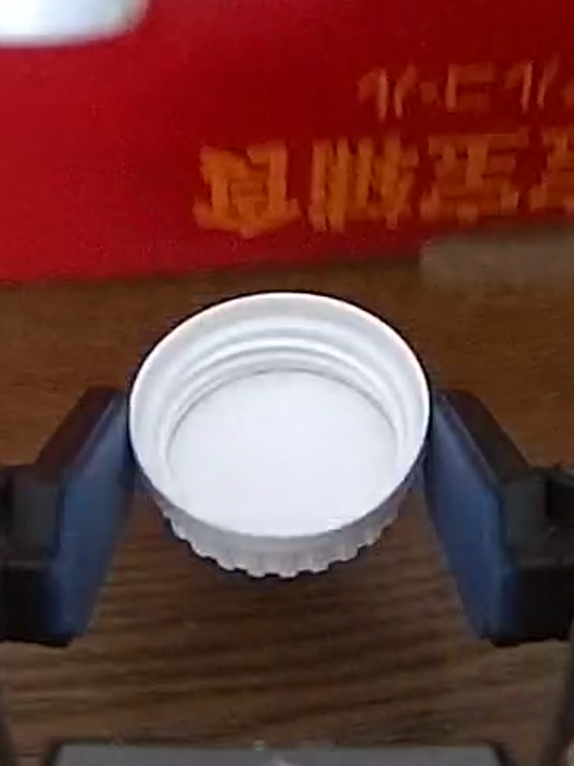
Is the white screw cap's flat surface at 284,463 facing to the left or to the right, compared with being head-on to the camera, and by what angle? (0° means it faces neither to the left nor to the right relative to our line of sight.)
4° to the left
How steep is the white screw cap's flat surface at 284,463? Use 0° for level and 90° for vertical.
6°
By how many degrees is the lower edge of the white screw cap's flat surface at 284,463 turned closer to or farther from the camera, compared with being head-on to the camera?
35° closer to the camera
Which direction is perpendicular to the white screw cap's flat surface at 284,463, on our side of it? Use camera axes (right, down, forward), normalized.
x=-0.05, y=-0.63, z=-0.77
